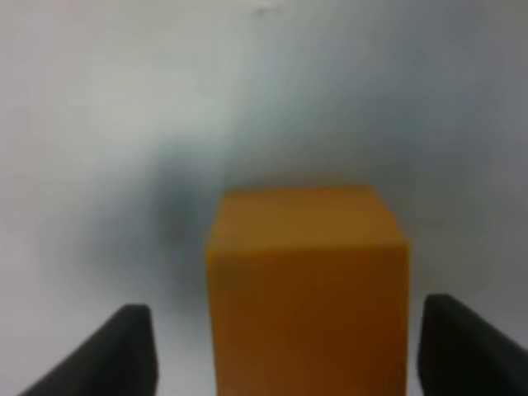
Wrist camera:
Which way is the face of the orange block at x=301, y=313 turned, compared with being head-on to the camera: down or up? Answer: Down
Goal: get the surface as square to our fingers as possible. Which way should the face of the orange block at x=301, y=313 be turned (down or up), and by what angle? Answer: Turn it 8° down
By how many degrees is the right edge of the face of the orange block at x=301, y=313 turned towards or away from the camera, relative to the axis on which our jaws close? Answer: 0°
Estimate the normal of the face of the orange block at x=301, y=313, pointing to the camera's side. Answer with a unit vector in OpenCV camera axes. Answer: [0.00, 0.24, -0.97]
